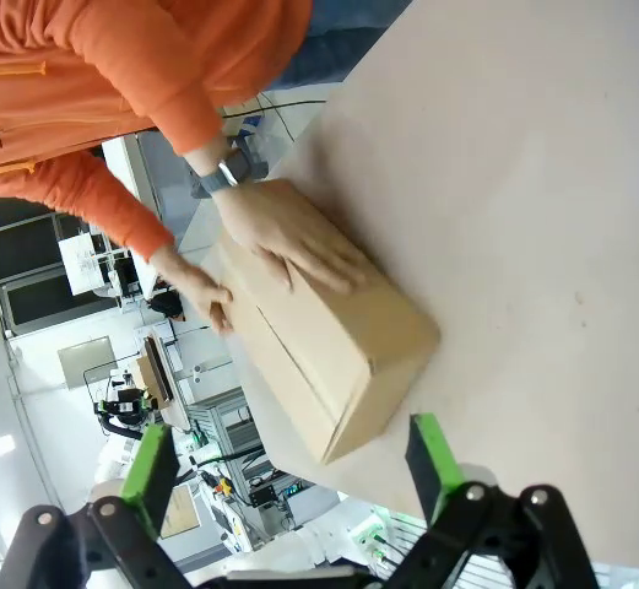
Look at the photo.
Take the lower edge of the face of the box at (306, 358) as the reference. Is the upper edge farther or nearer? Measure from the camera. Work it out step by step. Normal (right, down, forward): (-0.82, 0.30, -0.49)
Result: nearer
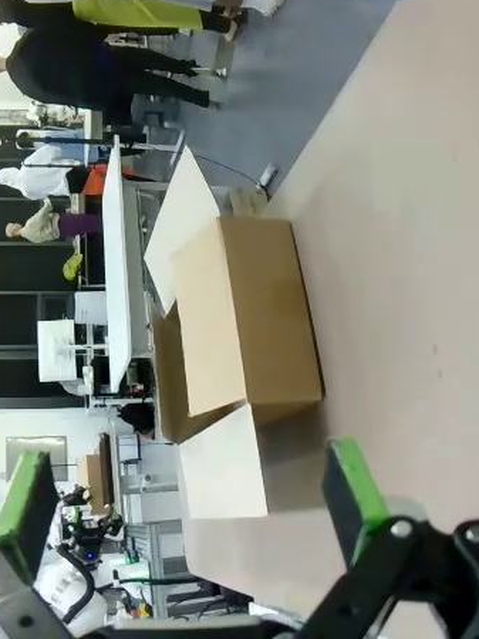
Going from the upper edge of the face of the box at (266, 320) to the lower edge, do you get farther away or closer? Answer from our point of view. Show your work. Normal (right, down, forward): (0.37, -0.35, -0.86)
Result: closer
